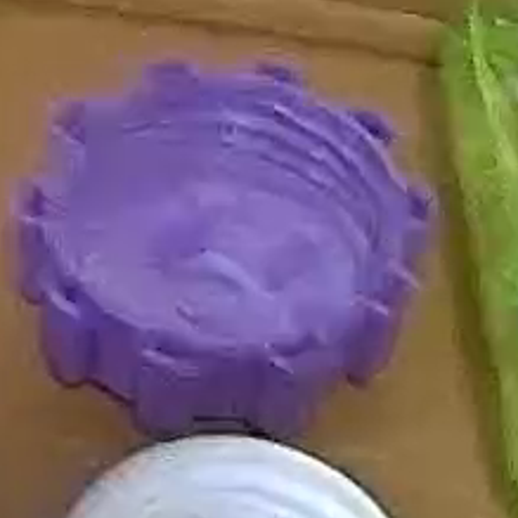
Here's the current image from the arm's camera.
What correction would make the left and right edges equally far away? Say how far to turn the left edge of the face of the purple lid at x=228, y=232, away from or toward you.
Turn it away from me by 7 degrees
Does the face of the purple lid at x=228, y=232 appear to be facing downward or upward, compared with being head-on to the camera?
Upward
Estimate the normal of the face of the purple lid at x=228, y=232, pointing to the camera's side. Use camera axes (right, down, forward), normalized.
(0.10, -0.64, -0.76)
